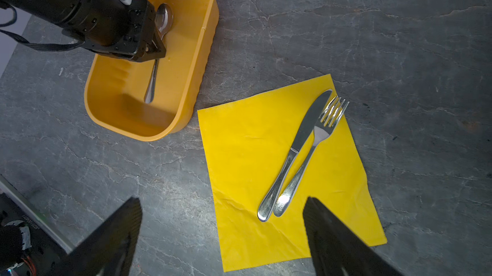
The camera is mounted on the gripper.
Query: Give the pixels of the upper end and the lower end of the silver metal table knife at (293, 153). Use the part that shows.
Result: (326, 87) and (260, 220)
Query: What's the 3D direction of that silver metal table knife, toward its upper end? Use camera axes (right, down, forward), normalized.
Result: [0.49, -0.87, -0.05]
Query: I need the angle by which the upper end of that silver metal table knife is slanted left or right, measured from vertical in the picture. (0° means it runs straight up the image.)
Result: 26° right
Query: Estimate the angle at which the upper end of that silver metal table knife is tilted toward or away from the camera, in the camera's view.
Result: 0°
